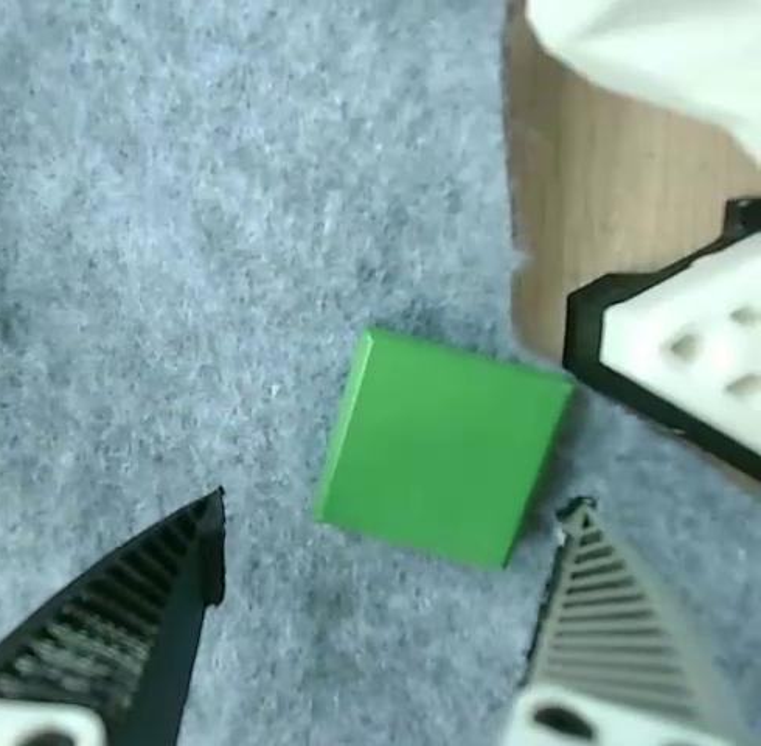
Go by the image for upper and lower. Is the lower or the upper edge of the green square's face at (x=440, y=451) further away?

the lower edge

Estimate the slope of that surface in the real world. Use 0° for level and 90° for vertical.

3 deg

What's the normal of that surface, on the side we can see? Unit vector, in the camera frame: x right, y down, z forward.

[0.03, 0.24, -0.97]

